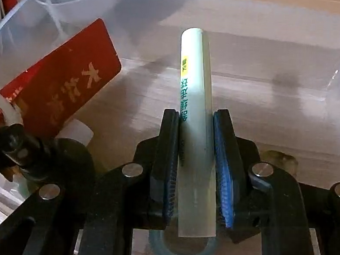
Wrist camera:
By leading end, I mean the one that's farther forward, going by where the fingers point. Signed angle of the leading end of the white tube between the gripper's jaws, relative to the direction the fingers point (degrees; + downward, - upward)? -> -38
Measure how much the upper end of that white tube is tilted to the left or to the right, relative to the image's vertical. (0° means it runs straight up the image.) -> 1 deg left
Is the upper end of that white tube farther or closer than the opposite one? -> Farther
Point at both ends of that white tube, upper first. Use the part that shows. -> x=194, y=28 and x=197, y=237
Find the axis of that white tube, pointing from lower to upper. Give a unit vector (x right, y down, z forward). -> x=0.04, y=-0.93, z=0.36
